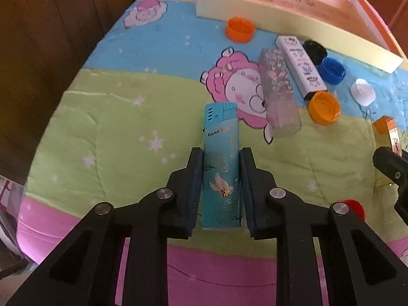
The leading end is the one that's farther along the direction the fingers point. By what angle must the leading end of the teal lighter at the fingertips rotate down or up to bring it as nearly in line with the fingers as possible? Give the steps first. Ends: upper column 220, row 102; lower column 221, row 229
Axis, lower to upper (right, down, forward): [0.03, -0.96, 0.29]
Fingers: [0.07, -0.50, 0.86]
Result: Turn it 43° down
